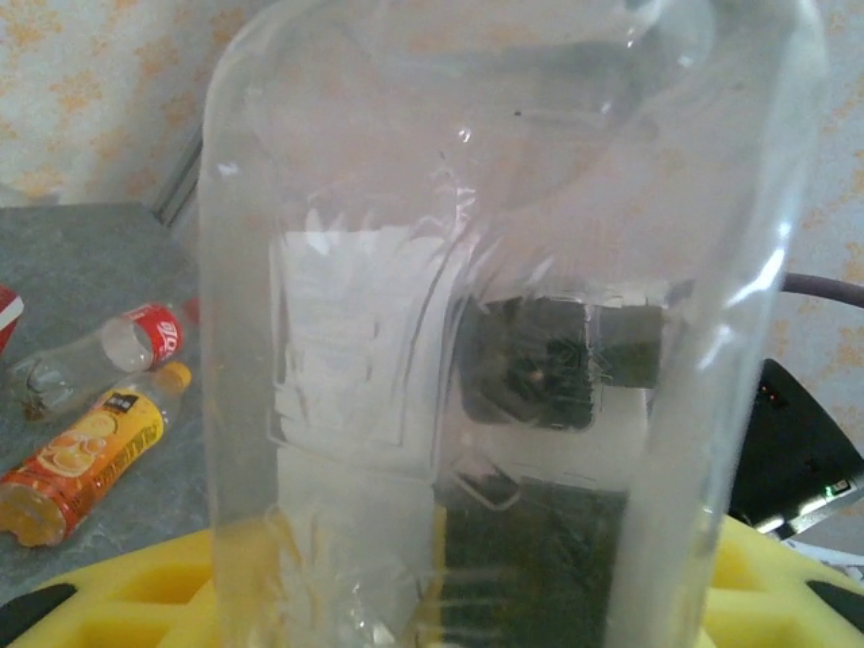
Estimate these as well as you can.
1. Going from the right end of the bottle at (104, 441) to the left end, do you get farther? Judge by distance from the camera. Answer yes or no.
No
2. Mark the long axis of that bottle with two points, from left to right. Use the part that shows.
(8, 535) and (182, 364)
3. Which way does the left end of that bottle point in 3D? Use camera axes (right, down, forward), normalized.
x=-0.07, y=0.41, z=-0.91
